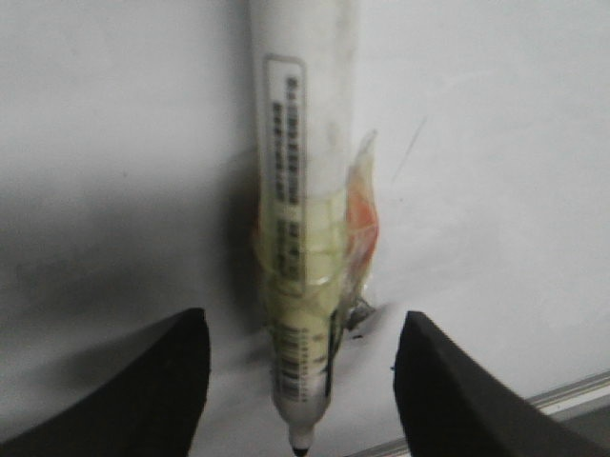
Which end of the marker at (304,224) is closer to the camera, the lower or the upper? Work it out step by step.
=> Ends: lower (306,455); upper (301,0)
Axis, upper to lower (right, down, forward): (0.01, 0.84, 0.54)
Result: upper
